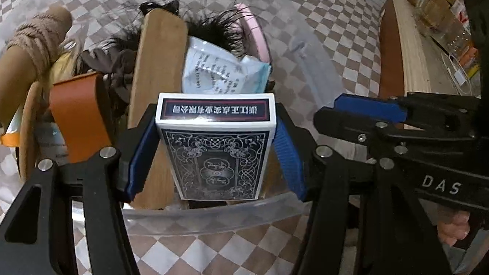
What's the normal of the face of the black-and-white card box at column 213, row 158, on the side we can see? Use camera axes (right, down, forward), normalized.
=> x=0.06, y=0.71, z=-0.70
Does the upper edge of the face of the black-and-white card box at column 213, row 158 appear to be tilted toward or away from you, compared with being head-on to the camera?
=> Toward me
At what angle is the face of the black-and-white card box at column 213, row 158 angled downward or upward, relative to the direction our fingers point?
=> Downward by 8°
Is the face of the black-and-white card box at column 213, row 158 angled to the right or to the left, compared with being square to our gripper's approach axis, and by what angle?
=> To the left by 4°
